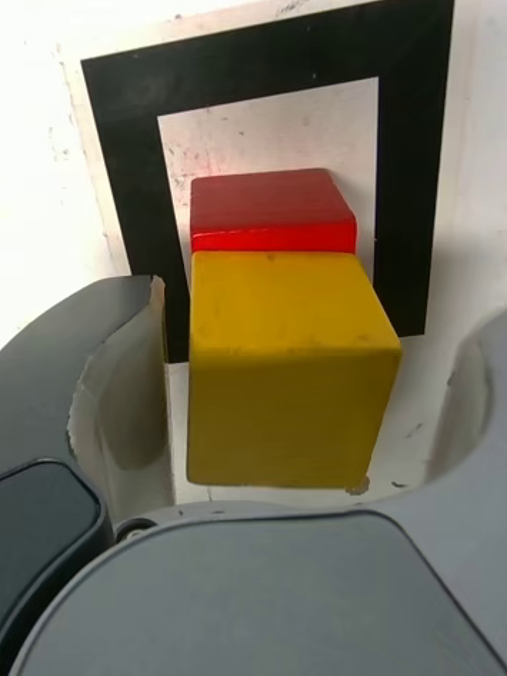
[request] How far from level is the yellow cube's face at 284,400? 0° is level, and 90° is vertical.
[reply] 3 deg.
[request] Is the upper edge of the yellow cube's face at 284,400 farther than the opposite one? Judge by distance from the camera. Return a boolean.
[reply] False
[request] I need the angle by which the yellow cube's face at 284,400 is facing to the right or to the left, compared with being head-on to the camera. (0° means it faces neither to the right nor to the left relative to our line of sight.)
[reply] 6 deg to the right.
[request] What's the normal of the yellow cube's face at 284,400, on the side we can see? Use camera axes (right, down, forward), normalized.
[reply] [0.04, 0.59, -0.81]
